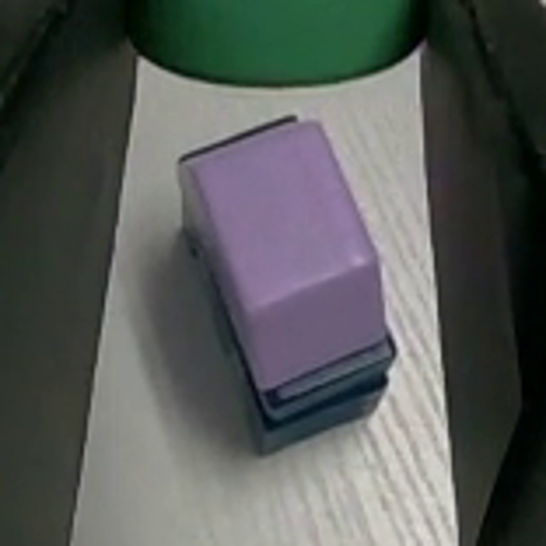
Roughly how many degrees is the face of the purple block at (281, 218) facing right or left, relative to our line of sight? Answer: 5 deg right
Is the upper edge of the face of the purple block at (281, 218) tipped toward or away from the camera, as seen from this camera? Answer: away from the camera
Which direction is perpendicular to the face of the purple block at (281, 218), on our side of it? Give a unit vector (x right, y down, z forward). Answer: [0.08, -0.27, -0.96]
